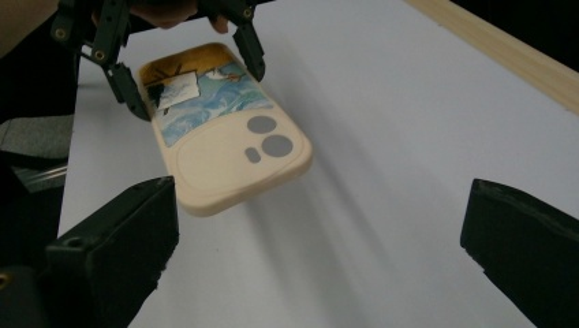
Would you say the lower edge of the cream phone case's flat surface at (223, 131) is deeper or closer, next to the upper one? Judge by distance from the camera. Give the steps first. Normal (right, down, forward): (-0.09, -0.65, -0.76)
Result: closer
